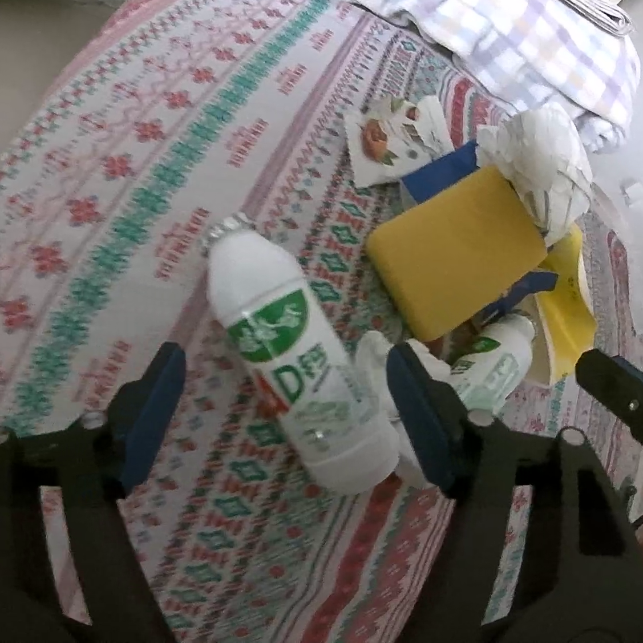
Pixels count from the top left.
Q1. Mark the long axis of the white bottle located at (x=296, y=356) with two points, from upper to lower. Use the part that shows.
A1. (x=222, y=221) and (x=373, y=486)

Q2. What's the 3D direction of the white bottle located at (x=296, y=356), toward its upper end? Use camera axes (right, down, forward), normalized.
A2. x=-0.50, y=-0.87, z=0.01

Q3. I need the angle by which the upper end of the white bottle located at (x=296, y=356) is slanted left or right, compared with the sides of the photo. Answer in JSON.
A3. {"direction": "left", "degrees": 30}

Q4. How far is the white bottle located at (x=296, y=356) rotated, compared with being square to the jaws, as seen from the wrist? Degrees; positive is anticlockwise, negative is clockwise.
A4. 33

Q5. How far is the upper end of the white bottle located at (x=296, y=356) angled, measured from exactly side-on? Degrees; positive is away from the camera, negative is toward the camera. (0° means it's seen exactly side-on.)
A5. -3

